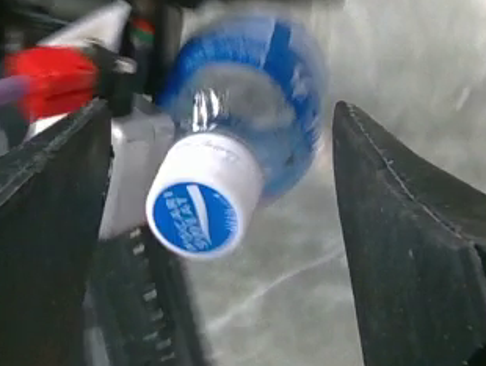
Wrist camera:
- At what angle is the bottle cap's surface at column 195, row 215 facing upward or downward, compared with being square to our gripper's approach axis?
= upward by 34°
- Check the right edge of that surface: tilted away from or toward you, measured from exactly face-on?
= toward me
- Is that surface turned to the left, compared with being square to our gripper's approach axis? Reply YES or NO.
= YES
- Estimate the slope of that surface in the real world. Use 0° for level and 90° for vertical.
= 31°
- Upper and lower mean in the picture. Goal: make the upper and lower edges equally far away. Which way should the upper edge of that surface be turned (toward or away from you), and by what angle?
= turn it away from me by 33°
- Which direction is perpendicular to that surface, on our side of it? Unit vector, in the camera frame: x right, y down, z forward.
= x=-0.20, y=0.48, z=-0.85
